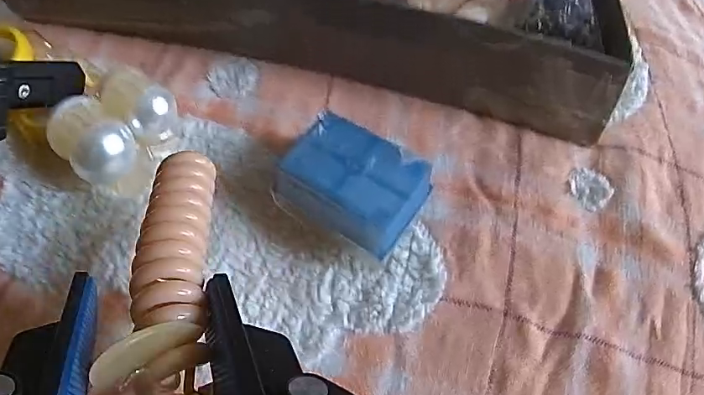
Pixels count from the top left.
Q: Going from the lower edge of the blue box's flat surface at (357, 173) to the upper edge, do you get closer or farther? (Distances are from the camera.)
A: Farther.
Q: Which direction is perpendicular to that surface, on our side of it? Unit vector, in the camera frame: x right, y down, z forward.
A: (0.04, -0.51, -0.86)
